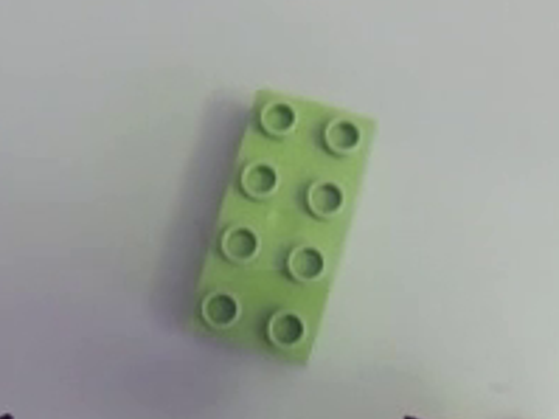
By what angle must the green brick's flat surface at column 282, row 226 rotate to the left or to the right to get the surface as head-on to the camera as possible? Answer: 0 degrees.
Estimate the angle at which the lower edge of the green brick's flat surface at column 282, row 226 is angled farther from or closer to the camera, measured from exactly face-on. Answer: 8 degrees closer.
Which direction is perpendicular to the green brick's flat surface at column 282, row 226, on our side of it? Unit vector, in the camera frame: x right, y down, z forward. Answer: x=-0.01, y=-0.16, z=-0.99
